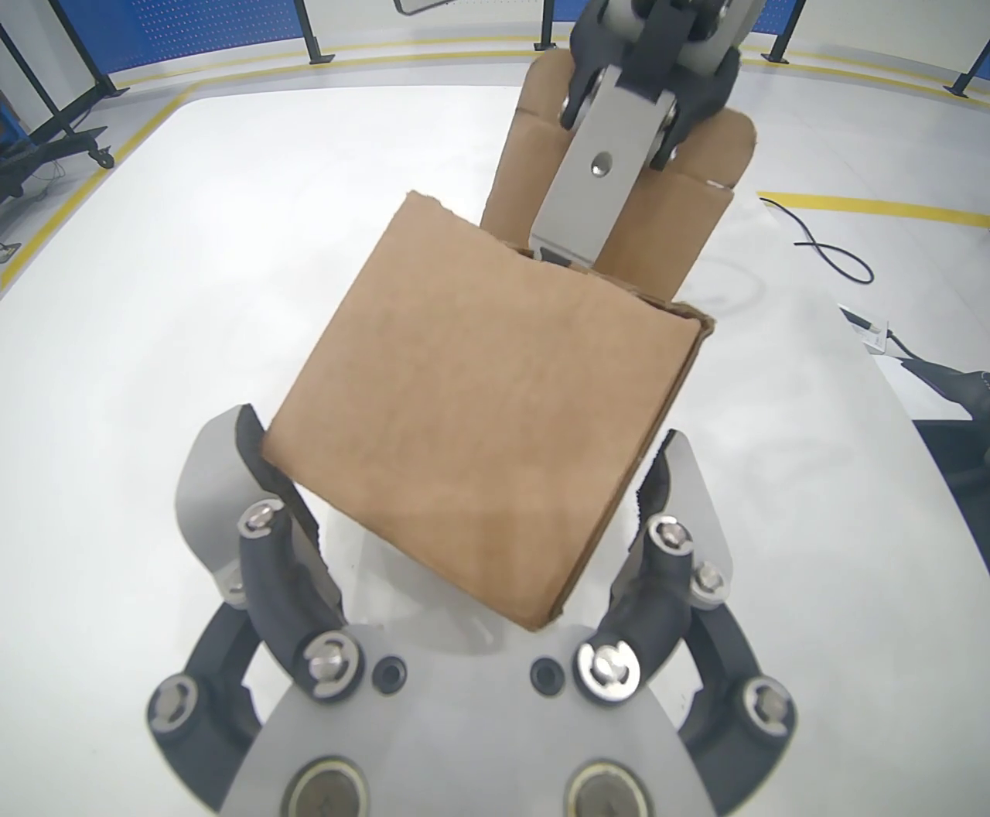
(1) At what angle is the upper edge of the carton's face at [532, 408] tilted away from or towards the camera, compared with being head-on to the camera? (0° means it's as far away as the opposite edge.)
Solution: away by 5 degrees
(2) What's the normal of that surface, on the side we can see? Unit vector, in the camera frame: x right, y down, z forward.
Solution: (0.00, -0.09, -1.00)
